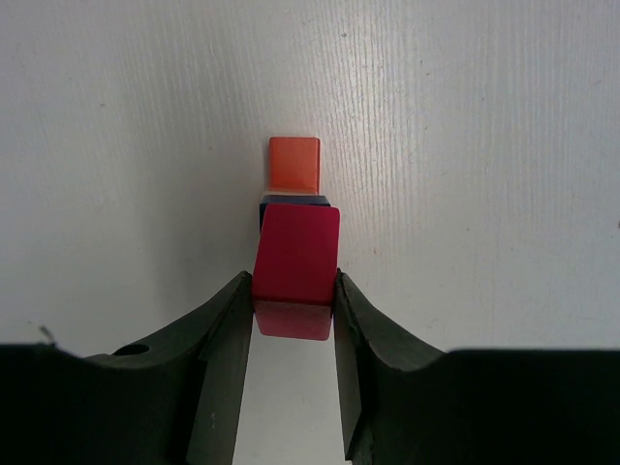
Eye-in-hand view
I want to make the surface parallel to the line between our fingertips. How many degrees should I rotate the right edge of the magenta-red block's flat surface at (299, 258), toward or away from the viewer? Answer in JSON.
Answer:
{"turn": "toward", "degrees": 2}
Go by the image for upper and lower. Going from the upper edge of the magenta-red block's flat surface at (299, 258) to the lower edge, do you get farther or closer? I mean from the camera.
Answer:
Closer
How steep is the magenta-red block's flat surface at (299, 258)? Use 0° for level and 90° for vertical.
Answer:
43°
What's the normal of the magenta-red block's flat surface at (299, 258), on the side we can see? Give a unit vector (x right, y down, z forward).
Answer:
x=0.03, y=-0.48, z=-0.88
